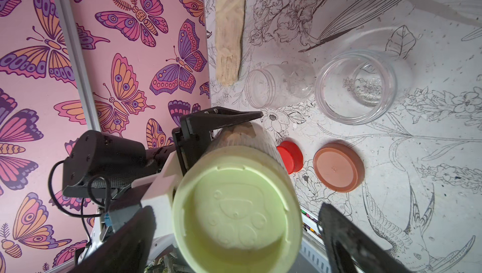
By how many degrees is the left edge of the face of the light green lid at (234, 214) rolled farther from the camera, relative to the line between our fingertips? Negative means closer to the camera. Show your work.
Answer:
Normal (right, down, forward): (-0.12, 0.23, -0.97)
Line between the fingertips: (1.00, 0.01, 0.02)
Result: 8
